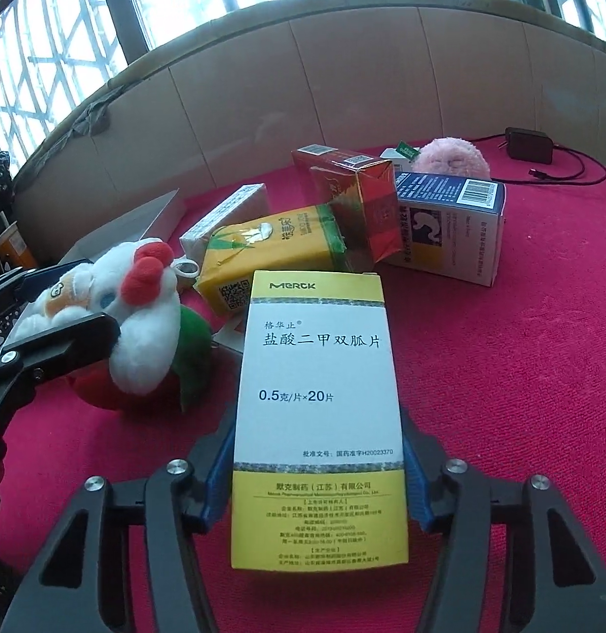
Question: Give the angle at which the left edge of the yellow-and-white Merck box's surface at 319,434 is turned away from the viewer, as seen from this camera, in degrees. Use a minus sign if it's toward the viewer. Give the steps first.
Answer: Normal (right, down, forward): (0.02, -0.56, -0.83)
Result: -4

